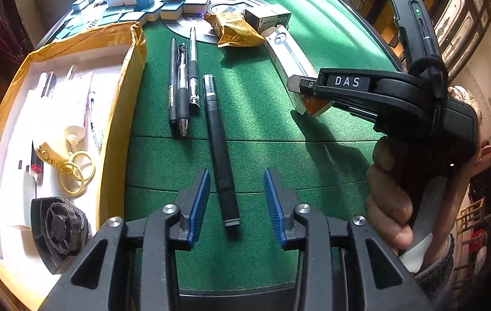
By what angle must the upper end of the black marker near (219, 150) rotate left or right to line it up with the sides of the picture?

turn it right by 10 degrees

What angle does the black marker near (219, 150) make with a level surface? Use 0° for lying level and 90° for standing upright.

2 degrees

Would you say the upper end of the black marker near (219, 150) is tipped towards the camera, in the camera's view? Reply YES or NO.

NO

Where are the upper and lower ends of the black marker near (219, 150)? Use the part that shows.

(207, 74) and (233, 226)

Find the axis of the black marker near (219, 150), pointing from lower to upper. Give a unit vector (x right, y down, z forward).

x=-0.21, y=-0.93, z=0.30

